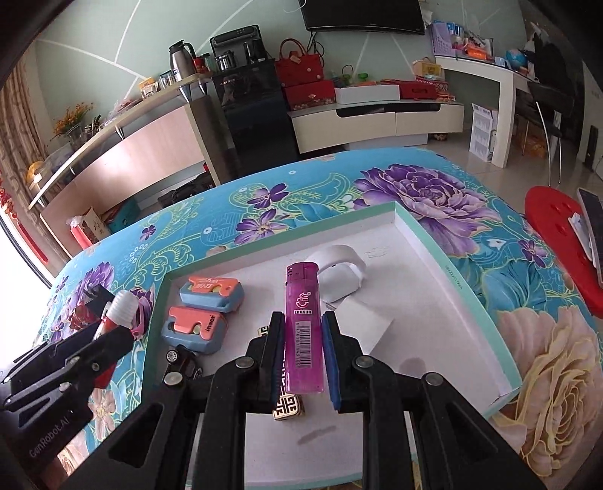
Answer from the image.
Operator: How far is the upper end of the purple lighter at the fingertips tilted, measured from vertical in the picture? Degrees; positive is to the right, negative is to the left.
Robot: 0
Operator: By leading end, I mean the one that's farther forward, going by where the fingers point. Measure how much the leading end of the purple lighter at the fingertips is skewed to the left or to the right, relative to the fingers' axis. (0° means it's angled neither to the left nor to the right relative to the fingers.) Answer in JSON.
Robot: {"direction": "none", "degrees": 0}
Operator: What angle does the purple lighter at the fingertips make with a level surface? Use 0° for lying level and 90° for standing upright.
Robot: 1 degree
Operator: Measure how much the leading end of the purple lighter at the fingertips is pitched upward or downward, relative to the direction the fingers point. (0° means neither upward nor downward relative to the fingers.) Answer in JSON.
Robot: {"direction": "up", "degrees": 34}
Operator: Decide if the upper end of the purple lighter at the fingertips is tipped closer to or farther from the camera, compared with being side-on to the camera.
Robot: farther
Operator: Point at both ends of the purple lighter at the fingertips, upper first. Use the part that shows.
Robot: x=303, y=262 and x=303, y=394
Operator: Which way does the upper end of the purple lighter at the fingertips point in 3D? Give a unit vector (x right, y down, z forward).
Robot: (0.00, -0.71, 0.71)
